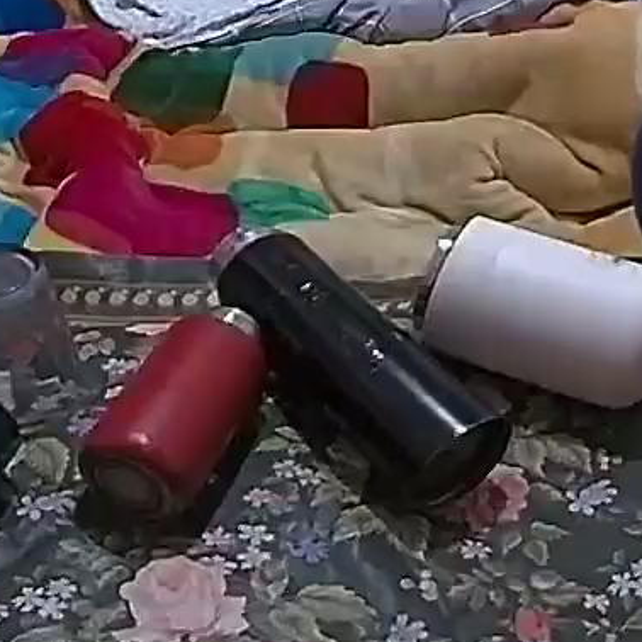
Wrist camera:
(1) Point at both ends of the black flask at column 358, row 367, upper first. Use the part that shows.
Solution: column 248, row 239 and column 470, row 491
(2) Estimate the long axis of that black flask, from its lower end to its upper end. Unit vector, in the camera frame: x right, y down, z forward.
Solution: [-0.52, -0.63, 0.58]
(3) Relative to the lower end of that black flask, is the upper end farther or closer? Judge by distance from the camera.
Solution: Farther.
